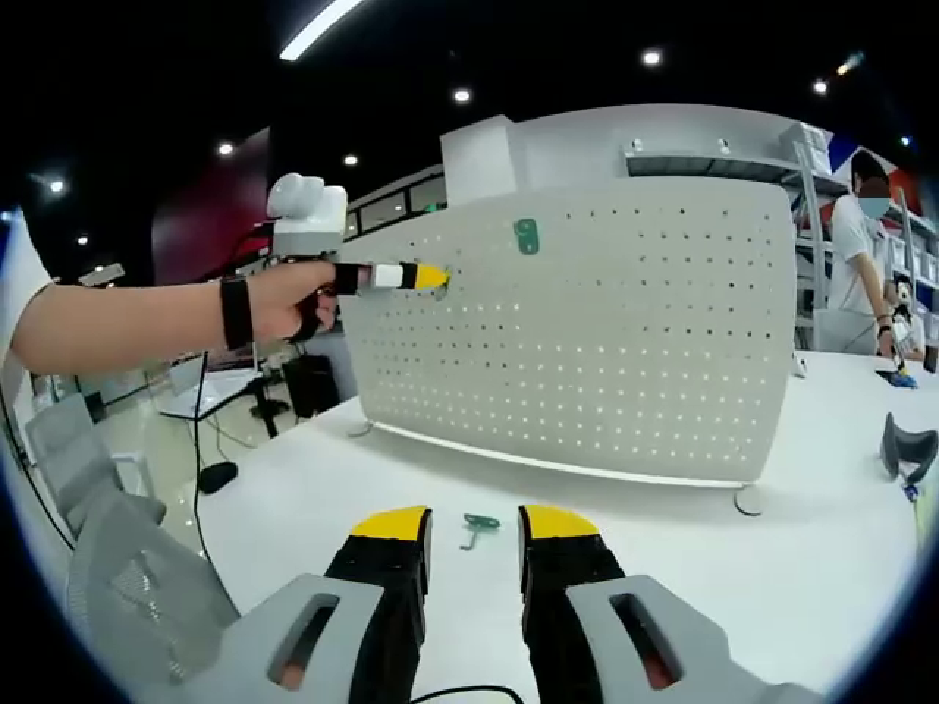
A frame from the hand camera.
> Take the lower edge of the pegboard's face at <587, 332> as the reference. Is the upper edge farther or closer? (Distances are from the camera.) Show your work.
Normal (right, down, forward): [-0.53, 0.28, -0.80]
Result: Closer.
